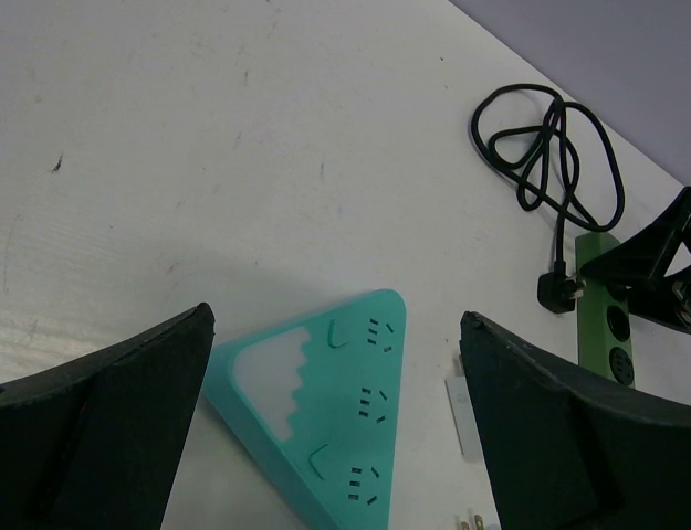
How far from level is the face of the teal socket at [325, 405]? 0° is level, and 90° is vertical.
11 degrees
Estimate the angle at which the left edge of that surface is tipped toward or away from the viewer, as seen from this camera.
39 degrees toward the viewer
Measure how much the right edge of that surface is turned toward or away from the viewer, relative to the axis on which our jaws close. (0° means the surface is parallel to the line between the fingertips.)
43 degrees away from the viewer
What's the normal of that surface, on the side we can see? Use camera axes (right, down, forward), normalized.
x=0.66, y=-0.24, z=-0.71
